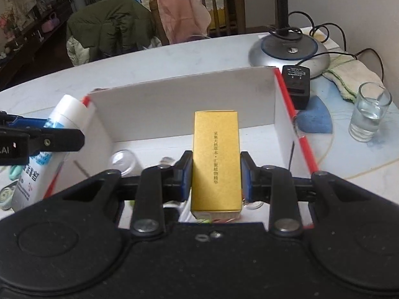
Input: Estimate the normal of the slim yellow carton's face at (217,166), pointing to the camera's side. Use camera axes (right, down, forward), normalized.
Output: x=-0.07, y=-0.46, z=-0.88
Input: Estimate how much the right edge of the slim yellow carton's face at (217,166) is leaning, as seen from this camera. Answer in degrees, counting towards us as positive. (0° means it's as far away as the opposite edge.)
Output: 1
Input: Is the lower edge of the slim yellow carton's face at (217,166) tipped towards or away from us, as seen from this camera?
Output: Towards us.
